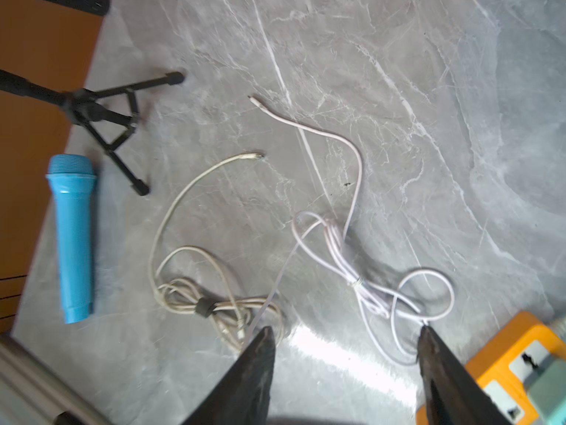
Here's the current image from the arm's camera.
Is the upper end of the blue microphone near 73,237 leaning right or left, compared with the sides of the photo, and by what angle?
3° left
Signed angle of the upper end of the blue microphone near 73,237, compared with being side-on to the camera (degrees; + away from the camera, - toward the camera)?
-3
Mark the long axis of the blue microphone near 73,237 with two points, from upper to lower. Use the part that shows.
69,154 and 78,321
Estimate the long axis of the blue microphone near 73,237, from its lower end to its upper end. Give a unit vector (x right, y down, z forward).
x=-0.07, y=-1.00, z=-0.03
